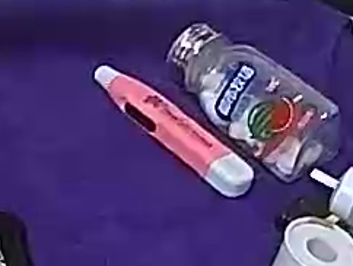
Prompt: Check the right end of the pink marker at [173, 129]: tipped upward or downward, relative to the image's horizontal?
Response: downward

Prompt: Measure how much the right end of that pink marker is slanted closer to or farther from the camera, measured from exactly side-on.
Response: closer to the camera by 29°

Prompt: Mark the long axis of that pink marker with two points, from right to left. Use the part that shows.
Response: [247, 191] and [98, 68]

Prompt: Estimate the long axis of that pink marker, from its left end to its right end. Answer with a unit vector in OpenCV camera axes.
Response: (0.67, 0.56, -0.48)

